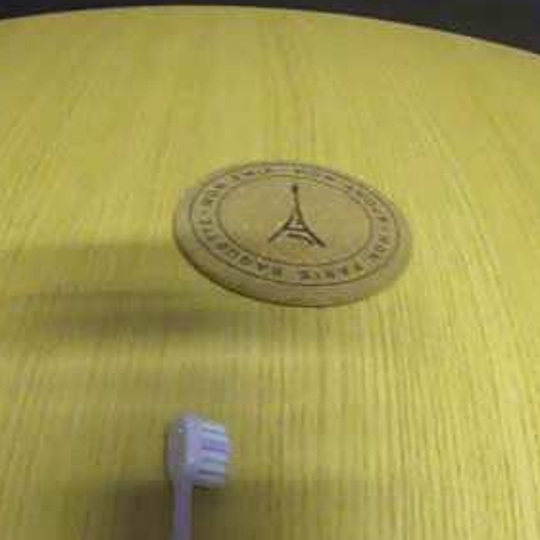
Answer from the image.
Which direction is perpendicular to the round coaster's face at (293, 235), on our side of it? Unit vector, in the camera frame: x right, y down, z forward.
[0.10, -0.70, -0.71]
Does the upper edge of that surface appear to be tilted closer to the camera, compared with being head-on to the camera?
No
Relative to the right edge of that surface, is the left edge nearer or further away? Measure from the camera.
Nearer
